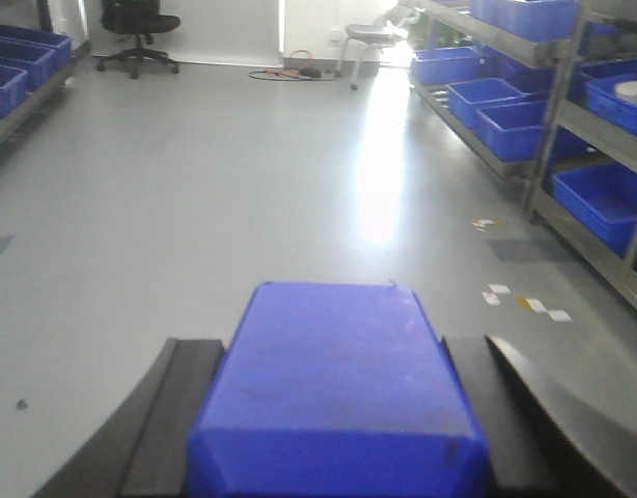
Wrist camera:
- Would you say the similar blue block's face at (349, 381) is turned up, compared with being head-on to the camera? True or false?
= true
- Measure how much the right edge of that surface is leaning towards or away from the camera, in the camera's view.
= away by 4°
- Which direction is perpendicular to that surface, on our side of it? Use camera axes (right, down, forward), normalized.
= (0.01, -0.93, -0.37)
